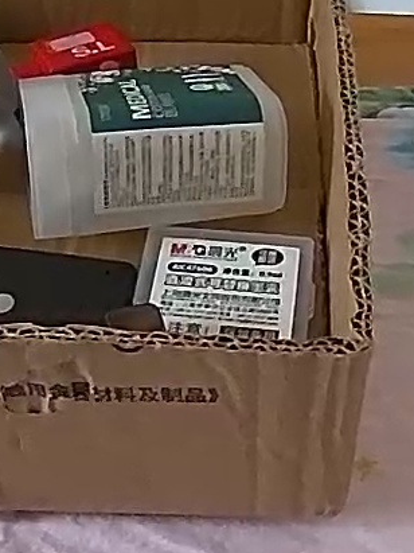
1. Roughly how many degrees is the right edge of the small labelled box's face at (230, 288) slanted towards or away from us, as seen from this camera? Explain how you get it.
Normal (right, down, forward): x=-0.03, y=-0.63, z=-0.78
Result: 1° towards
